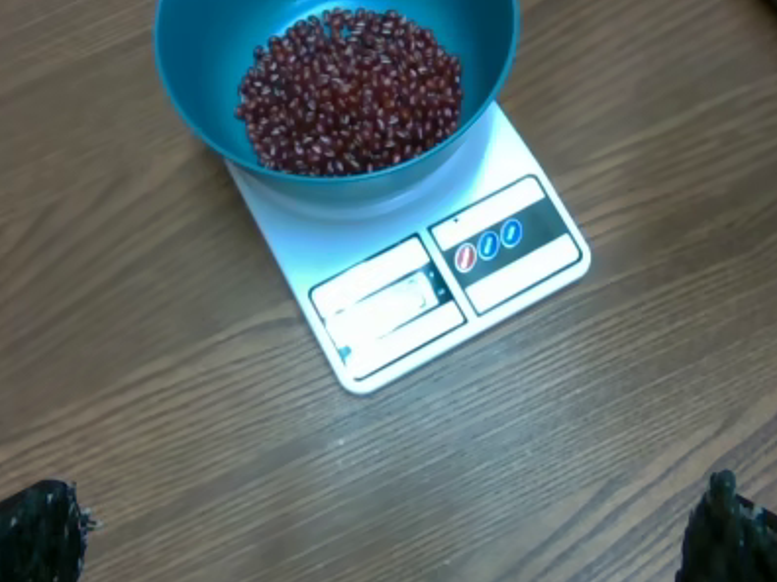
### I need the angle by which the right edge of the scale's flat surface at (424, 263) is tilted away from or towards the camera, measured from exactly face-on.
away by 4 degrees

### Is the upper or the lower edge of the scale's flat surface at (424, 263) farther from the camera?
upper

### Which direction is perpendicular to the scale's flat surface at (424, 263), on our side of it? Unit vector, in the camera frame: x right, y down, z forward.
x=0.02, y=-0.18, z=-0.98

